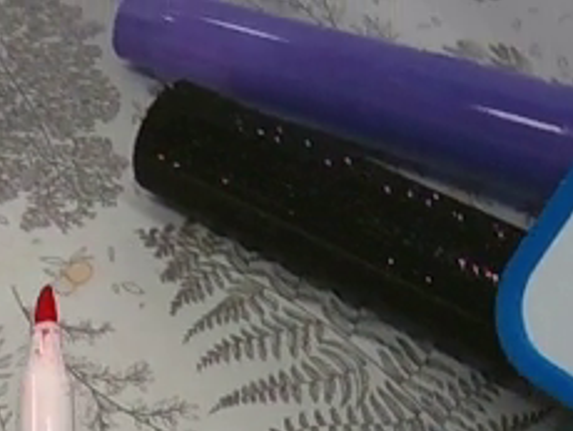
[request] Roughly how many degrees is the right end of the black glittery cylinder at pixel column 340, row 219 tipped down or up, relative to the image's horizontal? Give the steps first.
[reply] Ends: right column 540, row 324; left column 144, row 118
Result: 28 deg down
